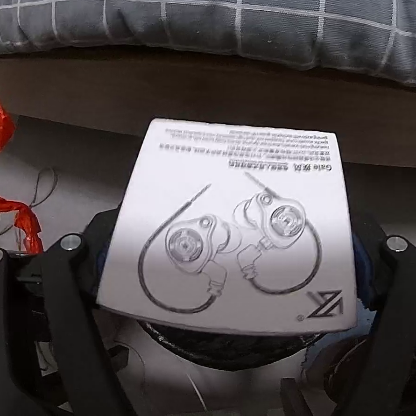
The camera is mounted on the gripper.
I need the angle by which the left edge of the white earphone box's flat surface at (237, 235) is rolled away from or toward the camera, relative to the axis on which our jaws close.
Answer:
toward the camera by 1 degree
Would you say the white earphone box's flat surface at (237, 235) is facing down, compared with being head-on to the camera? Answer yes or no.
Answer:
no
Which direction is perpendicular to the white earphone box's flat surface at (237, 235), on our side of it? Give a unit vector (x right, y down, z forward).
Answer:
[-0.06, -0.43, -0.90]
